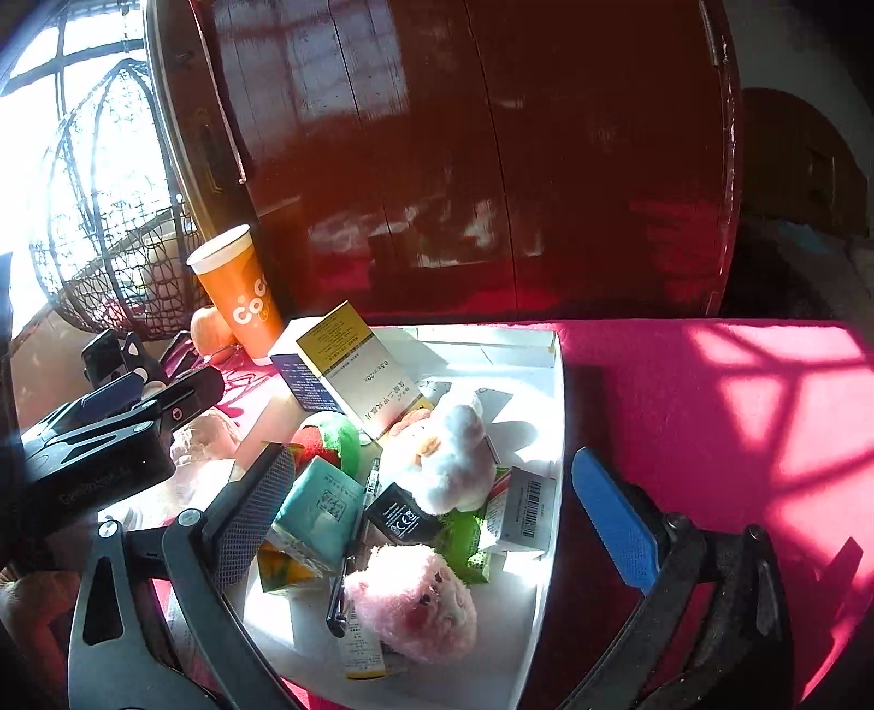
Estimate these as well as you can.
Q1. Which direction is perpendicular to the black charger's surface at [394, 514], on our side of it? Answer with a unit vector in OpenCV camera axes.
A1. (-0.08, -0.44, -0.89)

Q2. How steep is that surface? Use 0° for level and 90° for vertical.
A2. 24°.

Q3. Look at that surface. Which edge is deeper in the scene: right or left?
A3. Left.

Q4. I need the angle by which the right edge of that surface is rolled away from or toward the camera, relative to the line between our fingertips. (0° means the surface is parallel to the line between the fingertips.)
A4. 5° toward.

